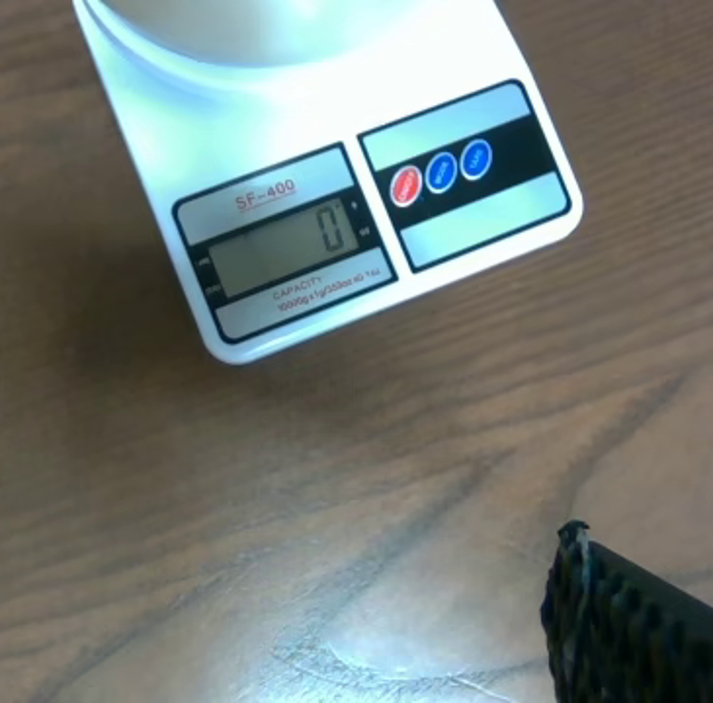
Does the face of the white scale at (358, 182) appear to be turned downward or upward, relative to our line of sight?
up
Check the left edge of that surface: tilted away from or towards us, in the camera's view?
towards
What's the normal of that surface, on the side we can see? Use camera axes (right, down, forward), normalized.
(0.20, -0.08, -0.98)
